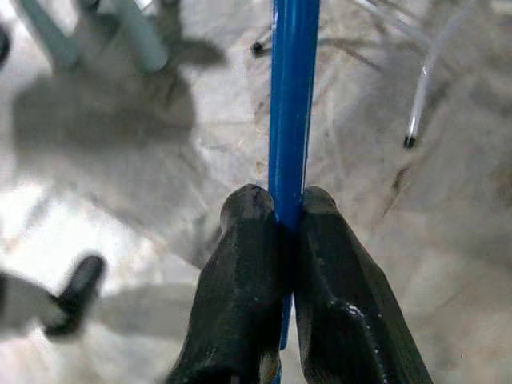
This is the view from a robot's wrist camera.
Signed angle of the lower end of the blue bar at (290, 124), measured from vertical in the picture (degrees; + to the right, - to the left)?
-3
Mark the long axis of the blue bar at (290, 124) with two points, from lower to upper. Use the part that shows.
(284, 232) and (296, 0)
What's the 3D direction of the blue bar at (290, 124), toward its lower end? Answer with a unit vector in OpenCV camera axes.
x=-0.02, y=0.95, z=0.30
